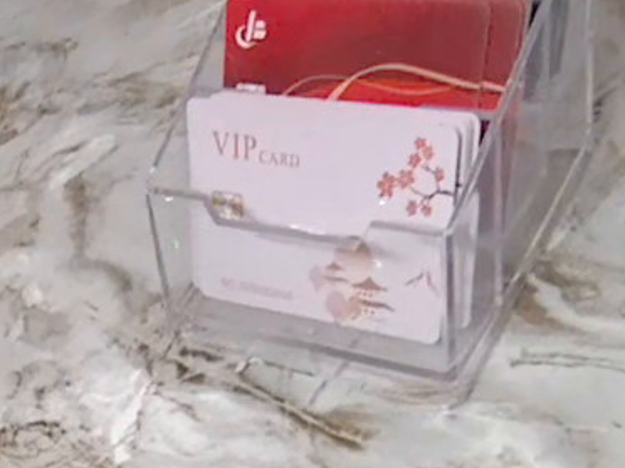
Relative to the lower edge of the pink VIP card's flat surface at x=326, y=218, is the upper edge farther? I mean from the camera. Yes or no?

no

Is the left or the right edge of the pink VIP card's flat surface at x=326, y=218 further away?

the left edge

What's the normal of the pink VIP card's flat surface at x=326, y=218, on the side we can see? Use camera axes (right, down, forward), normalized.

(-0.53, 0.13, -0.84)

